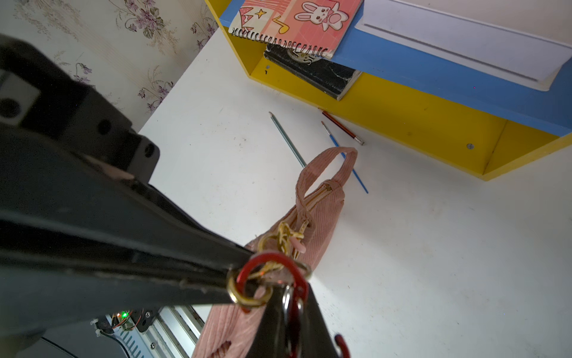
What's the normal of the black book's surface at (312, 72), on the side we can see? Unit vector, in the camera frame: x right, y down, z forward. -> [-0.25, -0.28, -0.92]
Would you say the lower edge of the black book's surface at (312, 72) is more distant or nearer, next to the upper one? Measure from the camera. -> Nearer
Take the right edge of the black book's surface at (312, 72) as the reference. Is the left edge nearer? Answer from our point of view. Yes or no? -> No
